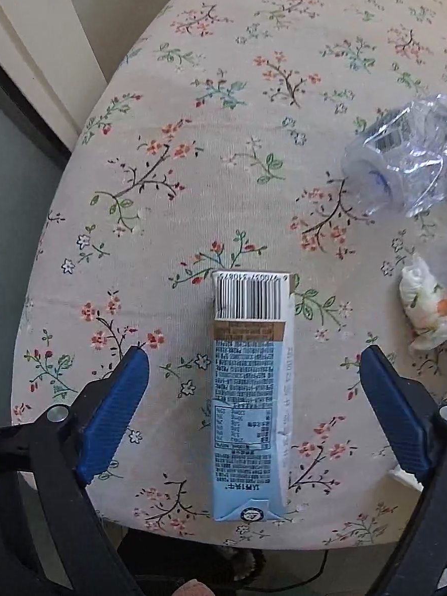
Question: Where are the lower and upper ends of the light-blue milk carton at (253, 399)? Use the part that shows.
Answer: (247, 523) and (259, 271)

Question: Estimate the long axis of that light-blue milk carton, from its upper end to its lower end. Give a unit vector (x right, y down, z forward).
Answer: x=-0.05, y=1.00, z=-0.05

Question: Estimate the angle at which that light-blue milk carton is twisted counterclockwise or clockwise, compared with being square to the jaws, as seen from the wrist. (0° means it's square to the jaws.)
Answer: 2° CW

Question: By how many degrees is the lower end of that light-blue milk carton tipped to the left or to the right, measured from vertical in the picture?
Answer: 3° left

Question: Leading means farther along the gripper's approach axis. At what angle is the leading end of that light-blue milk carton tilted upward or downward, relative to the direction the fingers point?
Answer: 67° up

